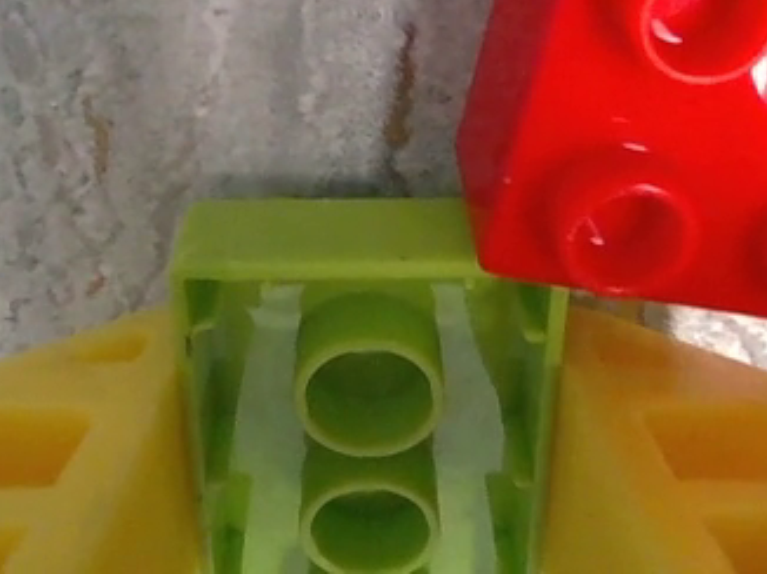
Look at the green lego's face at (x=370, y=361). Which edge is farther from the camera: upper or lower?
Lower.
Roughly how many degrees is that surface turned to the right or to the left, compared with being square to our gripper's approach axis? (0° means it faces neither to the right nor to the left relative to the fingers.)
0 deg.
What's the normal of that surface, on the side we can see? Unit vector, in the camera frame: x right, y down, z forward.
(0.01, 0.63, -0.78)
